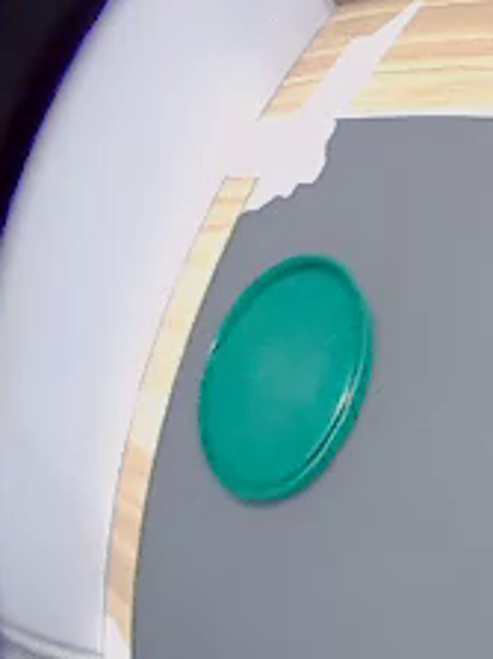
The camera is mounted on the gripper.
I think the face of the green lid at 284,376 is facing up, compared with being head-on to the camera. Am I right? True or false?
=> true
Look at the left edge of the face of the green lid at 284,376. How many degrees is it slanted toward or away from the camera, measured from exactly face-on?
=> away from the camera by 36°
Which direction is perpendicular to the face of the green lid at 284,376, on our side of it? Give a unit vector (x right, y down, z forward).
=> [-0.59, -0.42, -0.69]
